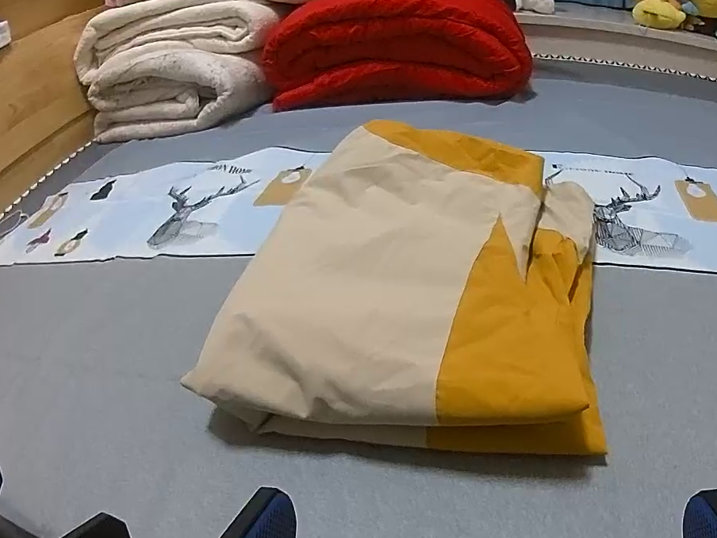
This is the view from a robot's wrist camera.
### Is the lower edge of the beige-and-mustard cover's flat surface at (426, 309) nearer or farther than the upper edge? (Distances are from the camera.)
nearer

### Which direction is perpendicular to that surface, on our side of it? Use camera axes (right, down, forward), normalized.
x=-0.12, y=-0.78, z=-0.61

